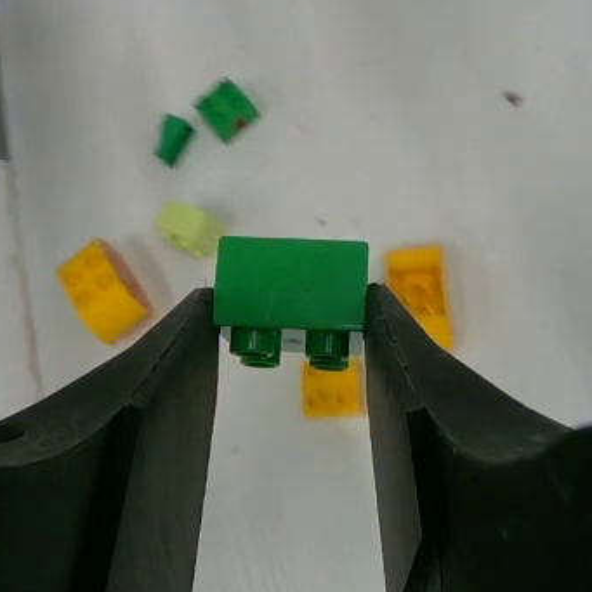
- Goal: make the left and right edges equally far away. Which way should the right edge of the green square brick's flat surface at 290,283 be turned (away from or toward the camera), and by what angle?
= turn it 4 degrees away from the camera
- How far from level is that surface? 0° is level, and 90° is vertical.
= 15 degrees
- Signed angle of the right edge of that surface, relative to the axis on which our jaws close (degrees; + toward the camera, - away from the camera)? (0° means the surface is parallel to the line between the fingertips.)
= 1
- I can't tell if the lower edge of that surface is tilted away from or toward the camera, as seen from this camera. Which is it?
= toward
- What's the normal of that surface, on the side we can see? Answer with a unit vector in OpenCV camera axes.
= [-0.05, -0.19, -0.98]
